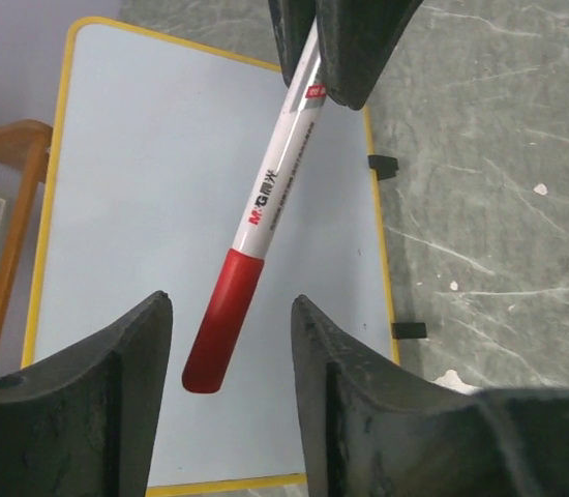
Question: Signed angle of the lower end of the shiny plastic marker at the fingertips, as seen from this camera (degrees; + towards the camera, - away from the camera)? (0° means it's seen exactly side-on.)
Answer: -1

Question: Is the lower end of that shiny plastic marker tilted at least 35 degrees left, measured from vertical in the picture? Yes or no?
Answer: no

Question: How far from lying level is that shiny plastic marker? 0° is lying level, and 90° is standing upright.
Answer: 9 degrees

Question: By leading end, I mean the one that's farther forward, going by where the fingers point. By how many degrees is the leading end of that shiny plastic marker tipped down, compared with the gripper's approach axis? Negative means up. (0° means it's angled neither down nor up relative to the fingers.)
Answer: -45

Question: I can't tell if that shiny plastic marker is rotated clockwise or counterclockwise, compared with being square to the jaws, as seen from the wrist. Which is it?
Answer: clockwise

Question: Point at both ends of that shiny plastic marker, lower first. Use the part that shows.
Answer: [197, 394] and [329, 27]

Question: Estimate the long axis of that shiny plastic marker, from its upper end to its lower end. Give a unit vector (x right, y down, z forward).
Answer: [-0.34, 0.94, 0.07]

